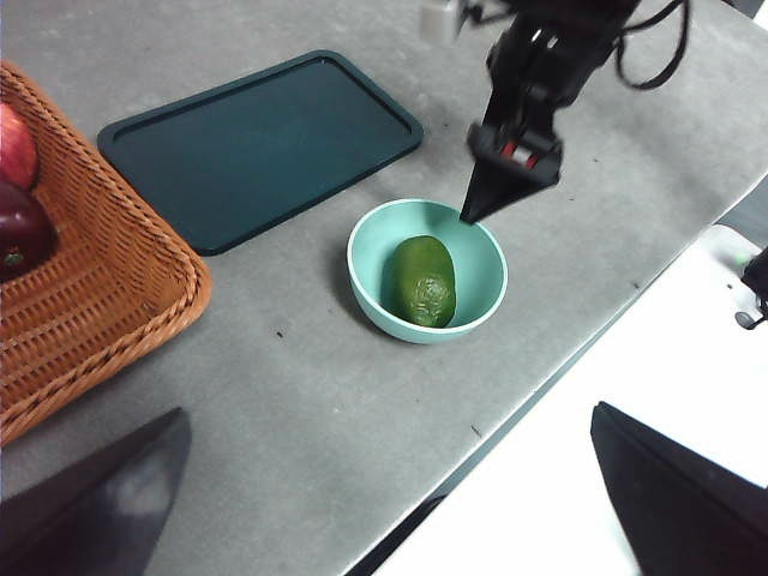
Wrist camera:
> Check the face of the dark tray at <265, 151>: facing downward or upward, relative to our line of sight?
upward
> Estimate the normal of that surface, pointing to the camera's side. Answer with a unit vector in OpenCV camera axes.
(0.18, -0.55, -0.82)
